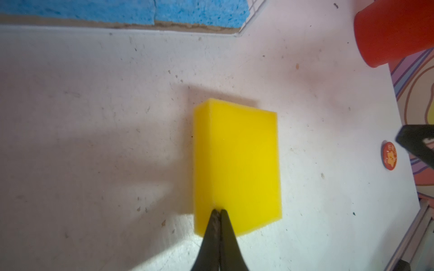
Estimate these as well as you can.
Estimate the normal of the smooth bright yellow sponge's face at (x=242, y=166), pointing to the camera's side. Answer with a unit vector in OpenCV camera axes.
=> [0.54, -0.11, -0.83]
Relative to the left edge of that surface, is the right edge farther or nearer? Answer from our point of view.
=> Farther
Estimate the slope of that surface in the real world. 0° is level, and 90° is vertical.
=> 8 degrees
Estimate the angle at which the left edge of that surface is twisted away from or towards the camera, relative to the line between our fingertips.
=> Towards by 33 degrees
